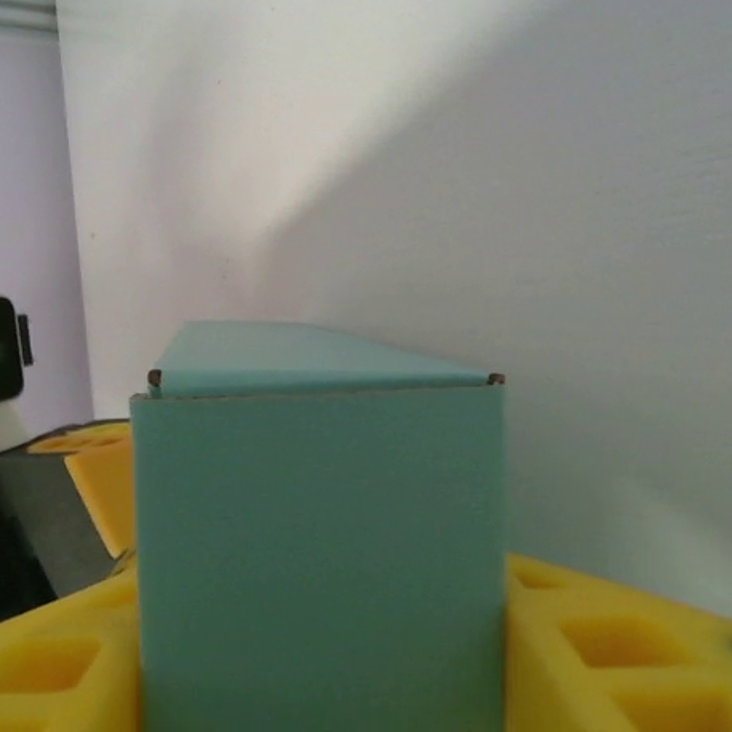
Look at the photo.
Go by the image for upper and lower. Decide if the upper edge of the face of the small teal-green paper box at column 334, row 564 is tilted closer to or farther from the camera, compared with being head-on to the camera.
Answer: closer to the camera
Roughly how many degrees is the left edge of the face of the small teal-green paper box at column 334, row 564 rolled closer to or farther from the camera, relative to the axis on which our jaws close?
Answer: 6 degrees closer to the camera
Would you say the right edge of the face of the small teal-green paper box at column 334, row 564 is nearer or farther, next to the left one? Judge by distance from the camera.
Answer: farther
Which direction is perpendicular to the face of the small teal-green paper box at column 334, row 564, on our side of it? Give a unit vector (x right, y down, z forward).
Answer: x=0.18, y=0.10, z=-0.98
